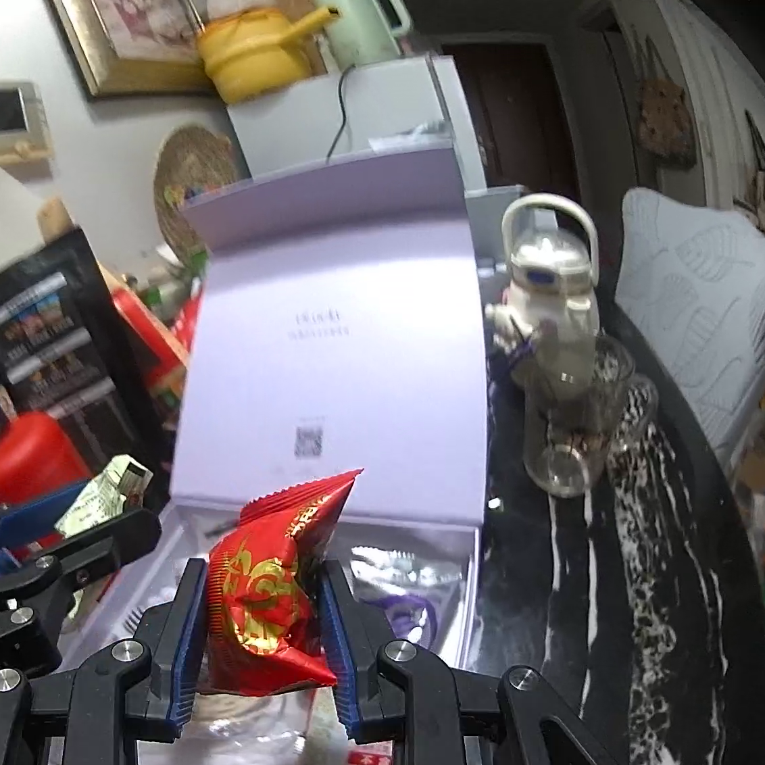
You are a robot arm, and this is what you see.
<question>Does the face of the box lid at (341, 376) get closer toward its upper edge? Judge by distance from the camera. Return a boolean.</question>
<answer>False</answer>
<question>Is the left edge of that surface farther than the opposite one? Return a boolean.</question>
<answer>True</answer>
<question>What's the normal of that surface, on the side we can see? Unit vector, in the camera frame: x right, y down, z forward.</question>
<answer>x=-0.22, y=-0.33, z=-0.92</answer>
